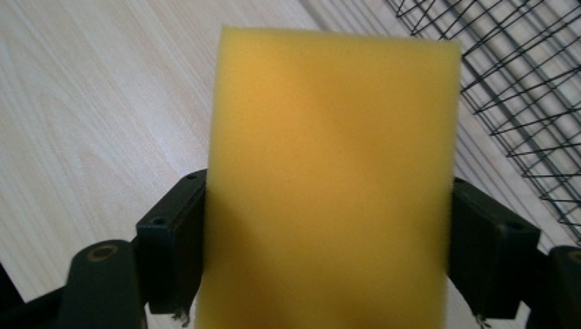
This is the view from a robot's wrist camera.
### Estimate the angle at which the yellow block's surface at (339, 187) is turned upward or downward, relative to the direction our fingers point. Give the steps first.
Normal (right, down, forward): [0.00, 0.01, -1.00]
Fingers: [-0.01, -0.31, 0.95]
Result: 17° upward.

